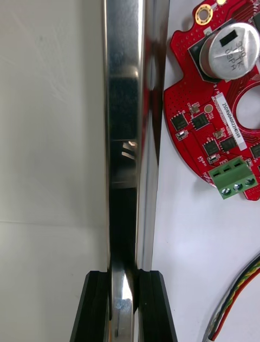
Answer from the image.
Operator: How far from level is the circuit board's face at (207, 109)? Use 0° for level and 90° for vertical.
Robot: 0°
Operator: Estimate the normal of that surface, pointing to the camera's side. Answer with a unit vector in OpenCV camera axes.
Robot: x=0.04, y=0.34, z=-0.94
